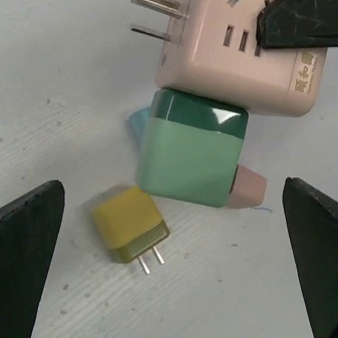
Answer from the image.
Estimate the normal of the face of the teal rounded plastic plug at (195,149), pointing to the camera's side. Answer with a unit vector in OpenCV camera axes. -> x=0.11, y=0.20, z=-0.97
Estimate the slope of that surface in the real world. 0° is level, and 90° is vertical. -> 28 degrees
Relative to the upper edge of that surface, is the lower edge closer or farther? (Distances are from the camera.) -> Farther
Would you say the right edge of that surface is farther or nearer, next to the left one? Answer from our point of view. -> Farther
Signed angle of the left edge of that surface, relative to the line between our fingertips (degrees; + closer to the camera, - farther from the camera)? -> 9
